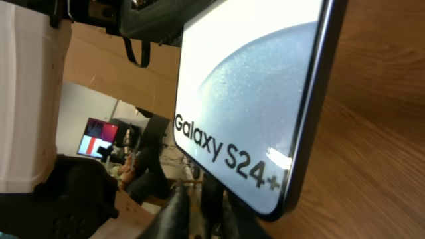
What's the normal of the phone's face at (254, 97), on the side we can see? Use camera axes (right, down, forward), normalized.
[-0.80, -0.01, -0.60]
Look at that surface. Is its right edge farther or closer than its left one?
closer
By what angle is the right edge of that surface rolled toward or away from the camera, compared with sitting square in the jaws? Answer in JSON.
{"direction": "toward", "degrees": 53}
